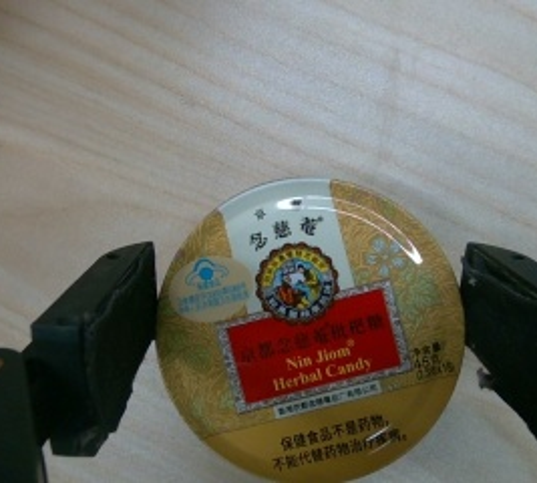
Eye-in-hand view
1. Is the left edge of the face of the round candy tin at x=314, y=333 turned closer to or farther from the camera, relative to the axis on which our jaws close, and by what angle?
2 degrees farther
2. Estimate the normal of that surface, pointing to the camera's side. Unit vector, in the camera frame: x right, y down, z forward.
(-0.03, 0.03, -1.00)
